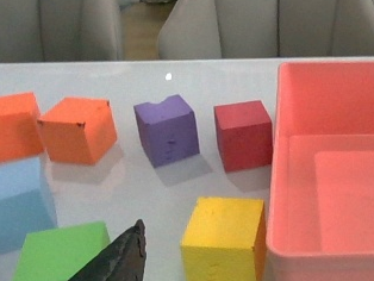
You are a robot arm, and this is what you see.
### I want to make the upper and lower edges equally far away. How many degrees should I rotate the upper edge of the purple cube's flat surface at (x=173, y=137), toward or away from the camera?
Turn it away from the camera by 29°

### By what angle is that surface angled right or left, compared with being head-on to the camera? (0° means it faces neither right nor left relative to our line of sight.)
Right by 21°

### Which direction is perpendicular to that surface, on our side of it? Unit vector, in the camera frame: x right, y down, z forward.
[0.35, 0.46, -0.81]

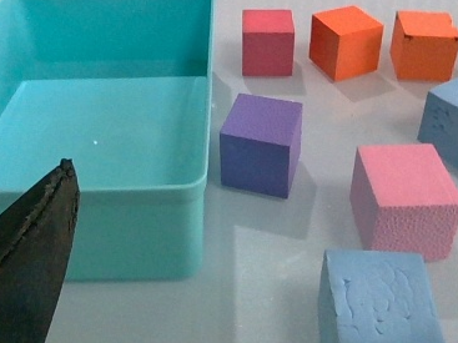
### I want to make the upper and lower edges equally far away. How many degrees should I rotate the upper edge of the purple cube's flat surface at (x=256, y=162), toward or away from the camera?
Turn it away from the camera by 44°

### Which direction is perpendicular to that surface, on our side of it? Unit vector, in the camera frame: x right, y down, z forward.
[-0.28, 0.69, -0.67]

